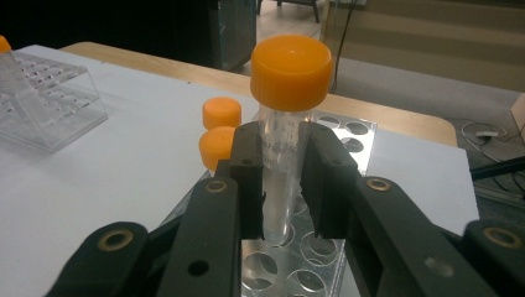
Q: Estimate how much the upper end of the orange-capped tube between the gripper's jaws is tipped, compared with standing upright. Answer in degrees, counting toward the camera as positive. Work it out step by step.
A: Ends: upper (293, 35); lower (273, 245)
Axis, lower to upper (right, down, forward): x=0.00, y=-0.65, z=-0.76
Up: x=0.01, y=-0.76, z=-0.64
Result: 10
